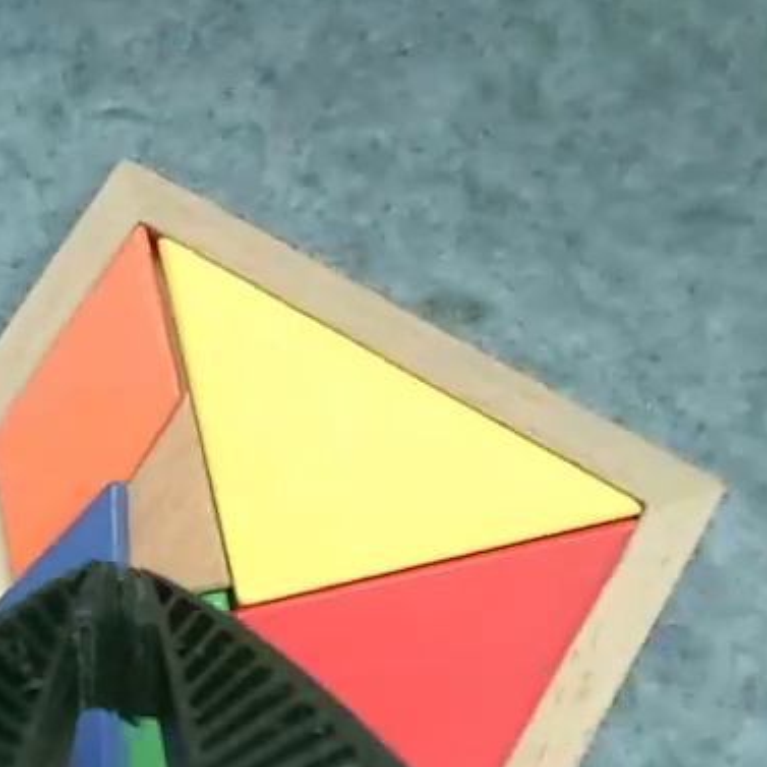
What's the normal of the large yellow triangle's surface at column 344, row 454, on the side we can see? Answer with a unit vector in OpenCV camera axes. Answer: x=0.13, y=-0.27, z=-0.95
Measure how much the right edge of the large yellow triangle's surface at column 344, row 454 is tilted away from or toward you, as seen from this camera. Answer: 5° away
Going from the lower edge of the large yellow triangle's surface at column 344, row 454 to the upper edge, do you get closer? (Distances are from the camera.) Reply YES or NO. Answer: NO
